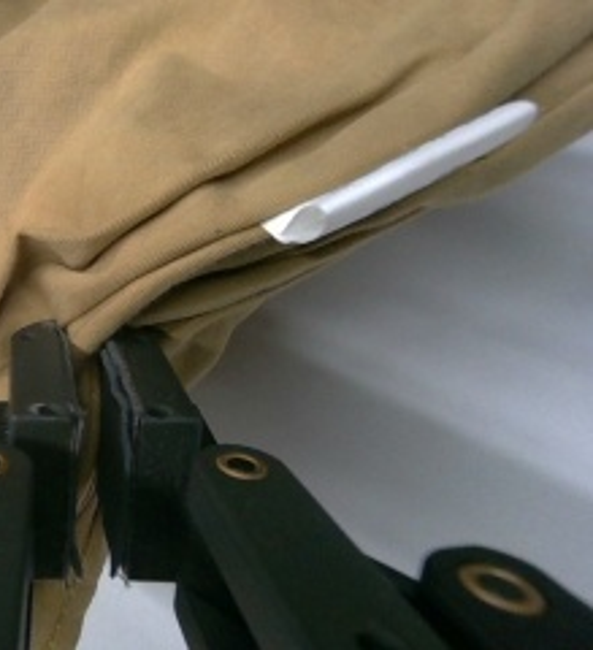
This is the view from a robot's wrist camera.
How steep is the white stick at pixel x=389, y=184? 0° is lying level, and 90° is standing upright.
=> 7°
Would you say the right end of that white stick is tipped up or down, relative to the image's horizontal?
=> up
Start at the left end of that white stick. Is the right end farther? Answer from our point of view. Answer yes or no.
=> yes
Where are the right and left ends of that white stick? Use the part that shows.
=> x=538, y=109 and x=271, y=243
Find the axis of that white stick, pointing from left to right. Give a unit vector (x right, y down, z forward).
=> (0.85, -0.45, 0.26)
